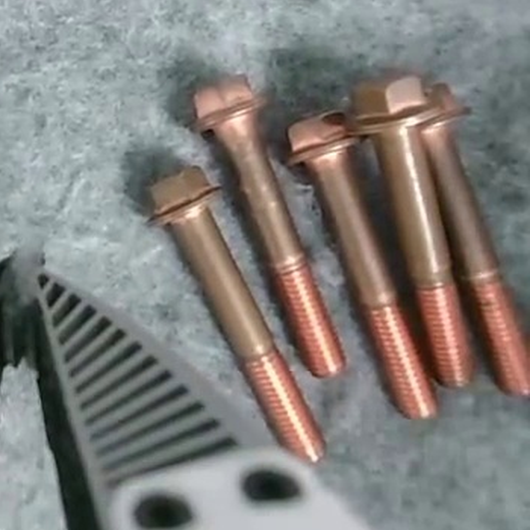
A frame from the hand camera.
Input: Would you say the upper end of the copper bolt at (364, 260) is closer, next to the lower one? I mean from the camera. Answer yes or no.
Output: Yes
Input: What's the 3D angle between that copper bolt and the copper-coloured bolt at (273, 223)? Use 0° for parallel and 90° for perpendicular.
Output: 2 degrees
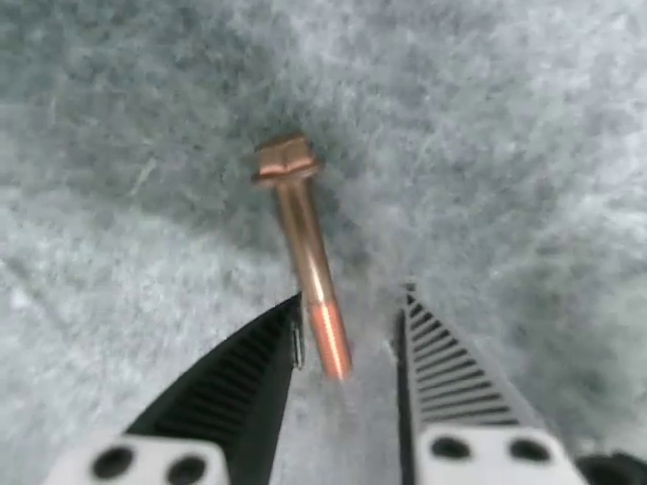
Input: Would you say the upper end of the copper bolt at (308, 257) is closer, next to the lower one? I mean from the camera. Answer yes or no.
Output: Yes
